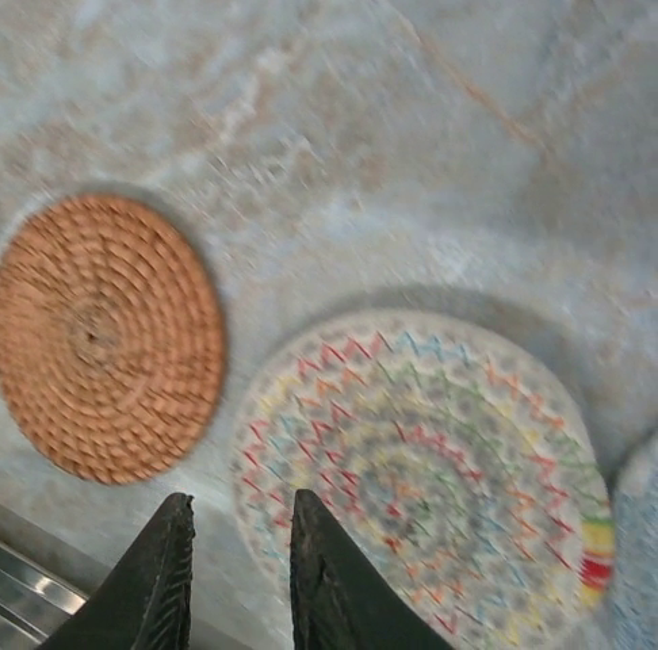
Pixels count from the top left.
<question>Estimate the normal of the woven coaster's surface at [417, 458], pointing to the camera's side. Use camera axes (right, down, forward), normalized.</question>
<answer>[-0.29, 0.11, -0.95]</answer>
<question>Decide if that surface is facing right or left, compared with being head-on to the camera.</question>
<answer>left</answer>
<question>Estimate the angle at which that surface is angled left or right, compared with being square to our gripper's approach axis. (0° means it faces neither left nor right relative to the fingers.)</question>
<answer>left by 27 deg</answer>
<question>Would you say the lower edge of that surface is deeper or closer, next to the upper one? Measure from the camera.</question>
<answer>deeper</answer>
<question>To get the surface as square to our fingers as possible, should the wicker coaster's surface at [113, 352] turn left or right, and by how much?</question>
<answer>turn it right by 26 deg</answer>
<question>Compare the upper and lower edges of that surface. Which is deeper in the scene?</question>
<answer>lower</answer>
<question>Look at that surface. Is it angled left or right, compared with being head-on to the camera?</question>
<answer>left</answer>
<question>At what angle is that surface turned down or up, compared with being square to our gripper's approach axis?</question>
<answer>up by 19 deg</answer>
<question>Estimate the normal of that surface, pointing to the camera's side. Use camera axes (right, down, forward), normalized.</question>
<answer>[-0.26, 0.11, -0.96]</answer>
